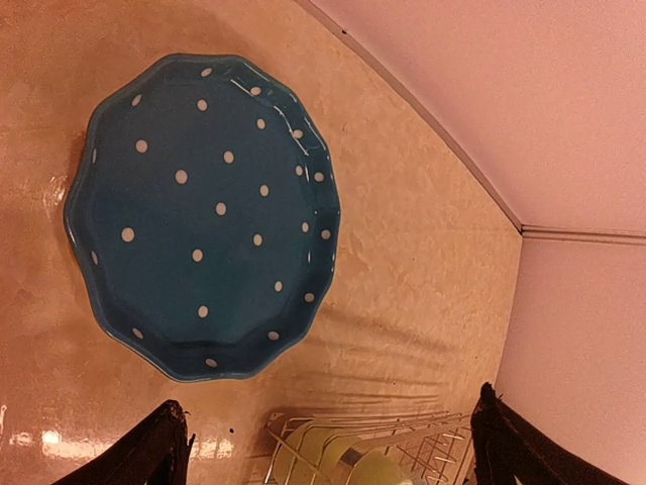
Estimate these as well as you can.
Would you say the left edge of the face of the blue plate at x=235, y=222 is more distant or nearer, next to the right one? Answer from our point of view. nearer
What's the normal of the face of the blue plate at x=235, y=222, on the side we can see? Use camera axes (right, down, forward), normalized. x=0.74, y=0.03, z=-0.67
